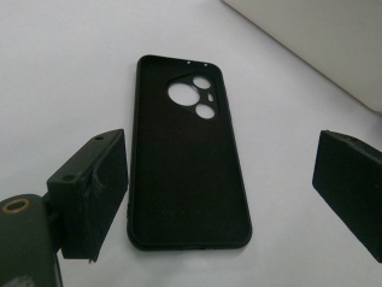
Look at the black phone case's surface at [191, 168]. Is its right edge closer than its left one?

No.

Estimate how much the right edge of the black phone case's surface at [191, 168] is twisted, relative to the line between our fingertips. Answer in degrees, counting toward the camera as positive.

-14

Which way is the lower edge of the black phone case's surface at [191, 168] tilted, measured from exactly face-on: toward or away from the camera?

Toward.

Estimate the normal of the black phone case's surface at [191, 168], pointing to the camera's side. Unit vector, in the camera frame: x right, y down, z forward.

x=0.23, y=-0.56, z=-0.80

